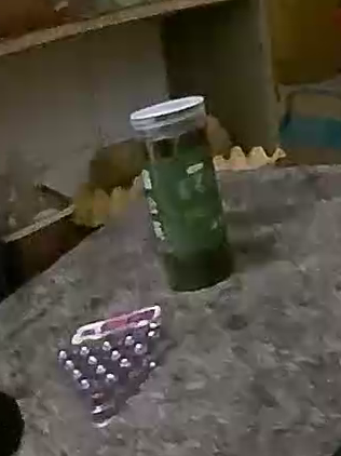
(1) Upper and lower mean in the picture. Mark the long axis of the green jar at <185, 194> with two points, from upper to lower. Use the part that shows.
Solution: <171, 98> and <204, 289>
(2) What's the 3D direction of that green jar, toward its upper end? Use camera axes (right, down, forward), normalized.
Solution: (-0.22, -0.94, -0.25)
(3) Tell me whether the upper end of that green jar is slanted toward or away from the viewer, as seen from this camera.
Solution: Toward
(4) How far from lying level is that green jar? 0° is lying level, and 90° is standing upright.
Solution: 86°
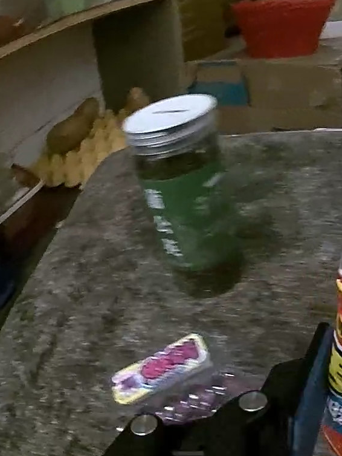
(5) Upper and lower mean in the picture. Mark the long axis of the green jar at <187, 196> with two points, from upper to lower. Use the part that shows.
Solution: <163, 100> and <220, 289>
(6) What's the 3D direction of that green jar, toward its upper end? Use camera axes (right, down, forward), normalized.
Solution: (-0.33, -0.81, -0.48)
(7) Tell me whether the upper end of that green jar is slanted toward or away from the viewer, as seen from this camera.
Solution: Toward
